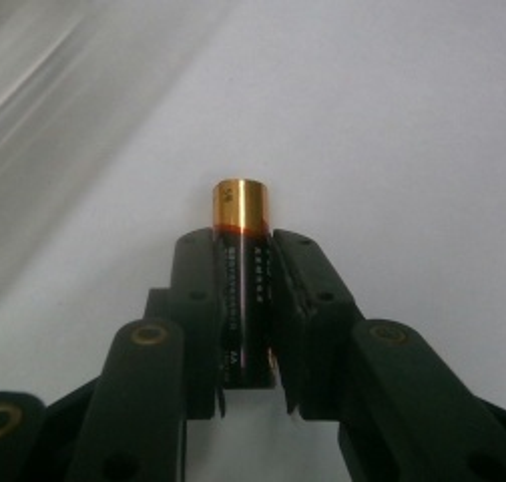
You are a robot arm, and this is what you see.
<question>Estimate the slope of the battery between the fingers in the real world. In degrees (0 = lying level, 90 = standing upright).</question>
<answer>3°.</answer>
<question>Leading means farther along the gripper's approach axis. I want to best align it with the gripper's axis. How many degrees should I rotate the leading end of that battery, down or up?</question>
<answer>Turn it down by 61°.</answer>
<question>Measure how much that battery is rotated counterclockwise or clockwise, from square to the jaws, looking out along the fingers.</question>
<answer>Counterclockwise by 1°.</answer>
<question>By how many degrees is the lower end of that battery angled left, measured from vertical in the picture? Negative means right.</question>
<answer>-2</answer>
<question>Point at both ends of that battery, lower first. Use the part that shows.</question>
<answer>(246, 388) and (240, 179)</answer>
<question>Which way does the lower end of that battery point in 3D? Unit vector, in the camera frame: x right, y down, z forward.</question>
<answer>x=0.03, y=0.98, z=-0.20</answer>
